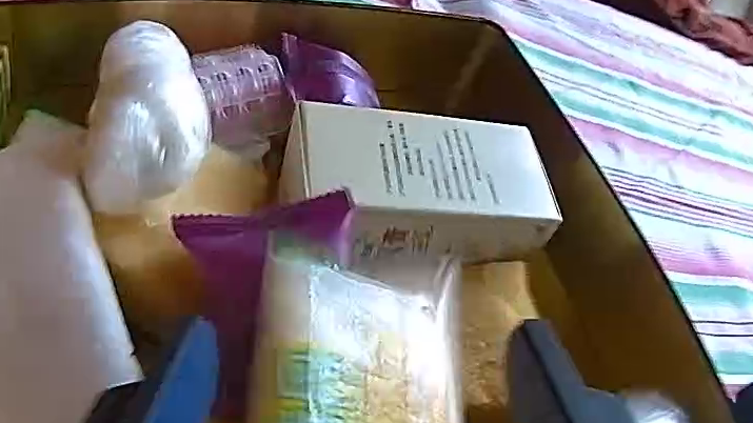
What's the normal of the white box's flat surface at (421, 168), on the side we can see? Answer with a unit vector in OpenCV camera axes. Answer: [0.27, -0.60, -0.75]
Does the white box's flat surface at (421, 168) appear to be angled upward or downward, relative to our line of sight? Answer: up
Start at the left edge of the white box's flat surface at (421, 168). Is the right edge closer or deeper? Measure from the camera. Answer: deeper
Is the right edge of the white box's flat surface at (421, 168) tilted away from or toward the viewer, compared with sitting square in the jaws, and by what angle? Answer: away by 14 degrees
